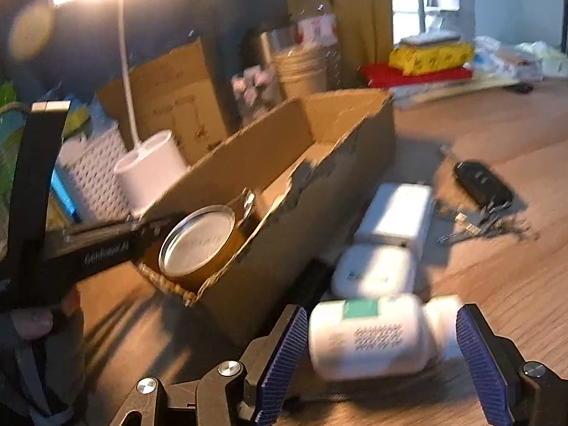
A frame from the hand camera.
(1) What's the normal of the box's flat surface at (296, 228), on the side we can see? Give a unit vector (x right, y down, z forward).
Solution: [0.78, 0.24, -0.59]
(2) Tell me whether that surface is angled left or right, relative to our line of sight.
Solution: right
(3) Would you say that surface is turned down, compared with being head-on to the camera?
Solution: yes
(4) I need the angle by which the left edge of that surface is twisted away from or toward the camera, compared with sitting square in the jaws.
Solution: 67 degrees toward the camera
